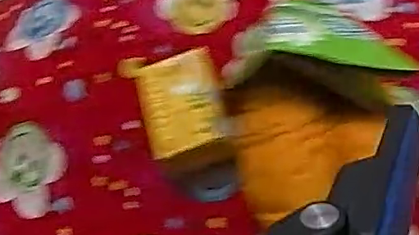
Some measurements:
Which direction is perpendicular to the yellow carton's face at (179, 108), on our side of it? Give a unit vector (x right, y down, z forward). (-0.27, -0.45, -0.85)
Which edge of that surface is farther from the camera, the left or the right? The left edge.
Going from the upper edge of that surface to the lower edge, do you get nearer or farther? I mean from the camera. Nearer.
